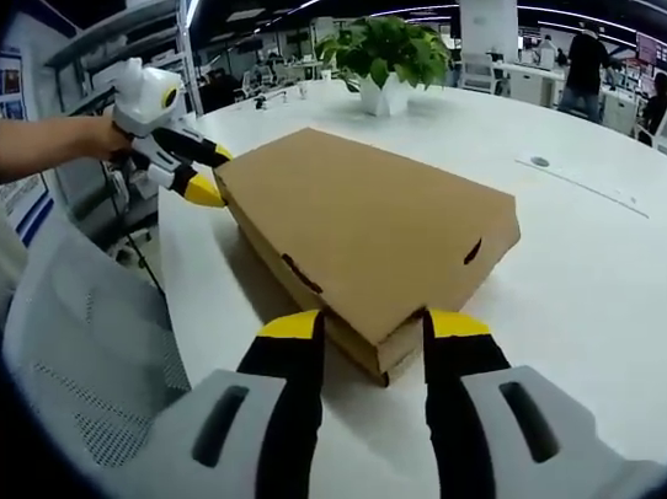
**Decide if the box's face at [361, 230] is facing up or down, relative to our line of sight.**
up

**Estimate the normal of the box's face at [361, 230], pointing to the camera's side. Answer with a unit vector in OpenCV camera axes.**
x=-0.19, y=-0.70, z=-0.69

